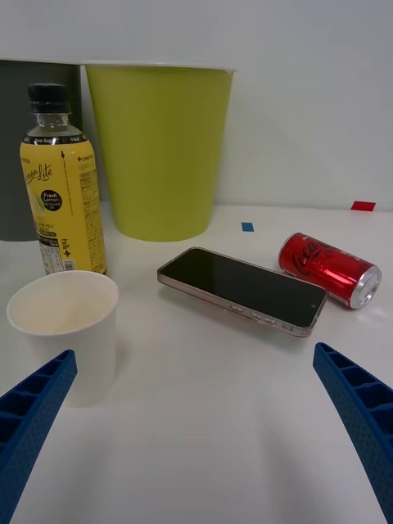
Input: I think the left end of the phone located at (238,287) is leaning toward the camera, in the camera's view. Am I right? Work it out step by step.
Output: Ends: left (163,257); right (318,319)
Axis, right to left (right, down, forward): (-0.81, -0.31, 0.49)
Result: no
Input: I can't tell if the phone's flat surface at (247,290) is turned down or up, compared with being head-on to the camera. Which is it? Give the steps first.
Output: Normal (right, down, forward): (0.04, -0.87, -0.48)
Result: up
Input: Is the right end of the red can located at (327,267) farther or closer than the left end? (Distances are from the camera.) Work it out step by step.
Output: Ends: right (373,295); left (285,242)
Axis, left to right (right, down, forward): (0.57, 0.49, -0.66)
Result: closer
